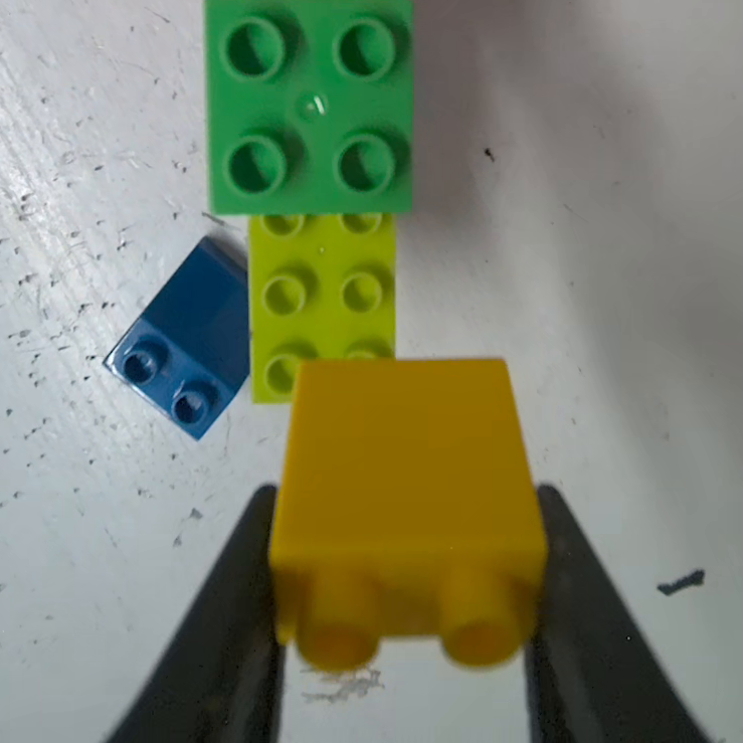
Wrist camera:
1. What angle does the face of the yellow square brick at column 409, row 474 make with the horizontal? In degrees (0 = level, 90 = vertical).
78°.
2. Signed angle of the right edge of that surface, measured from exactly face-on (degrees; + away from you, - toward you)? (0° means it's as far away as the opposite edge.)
3
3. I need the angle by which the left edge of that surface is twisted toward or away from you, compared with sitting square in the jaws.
Toward by 1°.
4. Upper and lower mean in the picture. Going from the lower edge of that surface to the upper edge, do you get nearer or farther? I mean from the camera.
Farther.
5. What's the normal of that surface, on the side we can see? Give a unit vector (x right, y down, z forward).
[0.01, -0.80, -0.60]
